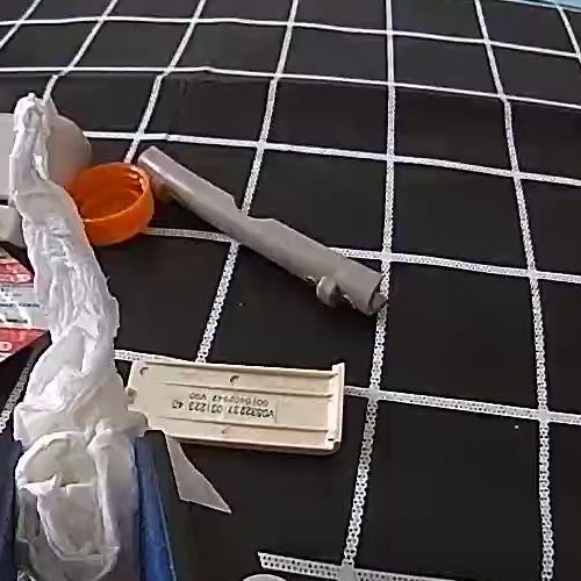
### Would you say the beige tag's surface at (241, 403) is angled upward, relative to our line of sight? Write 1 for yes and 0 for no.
1

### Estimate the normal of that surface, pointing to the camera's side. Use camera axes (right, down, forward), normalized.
x=0.02, y=-0.67, z=-0.74

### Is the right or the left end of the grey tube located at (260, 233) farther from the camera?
Left

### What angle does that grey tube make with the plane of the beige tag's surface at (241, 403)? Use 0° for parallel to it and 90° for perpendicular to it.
1°

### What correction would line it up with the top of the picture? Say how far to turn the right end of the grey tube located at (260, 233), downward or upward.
Turn it 31° up

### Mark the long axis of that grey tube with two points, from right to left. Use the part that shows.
(383, 308) and (135, 160)

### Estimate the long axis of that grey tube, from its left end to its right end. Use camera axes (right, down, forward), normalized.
x=0.77, y=0.49, z=-0.40

